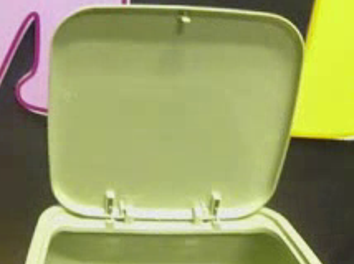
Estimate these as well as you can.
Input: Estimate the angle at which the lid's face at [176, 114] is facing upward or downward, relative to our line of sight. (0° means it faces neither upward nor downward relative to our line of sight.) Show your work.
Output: Normal (right, down, forward): x=0.14, y=0.40, z=-0.91
Result: down by 22°
